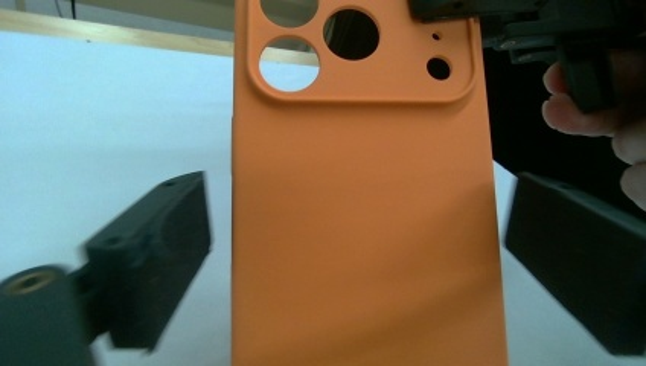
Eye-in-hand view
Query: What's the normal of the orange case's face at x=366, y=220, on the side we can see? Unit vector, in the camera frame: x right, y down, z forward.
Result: (0.10, -0.09, -0.99)
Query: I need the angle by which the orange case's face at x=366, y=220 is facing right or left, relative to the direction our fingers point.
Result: 6 degrees right
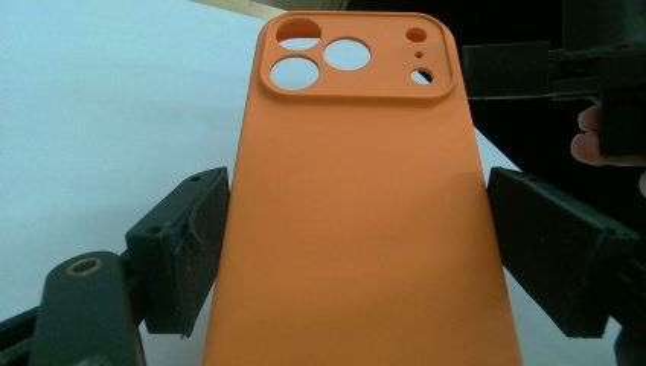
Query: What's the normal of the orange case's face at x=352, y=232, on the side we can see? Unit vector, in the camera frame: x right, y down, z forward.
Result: (0.01, -0.38, -0.92)
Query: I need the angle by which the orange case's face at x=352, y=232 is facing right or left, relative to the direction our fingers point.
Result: 1 degree right
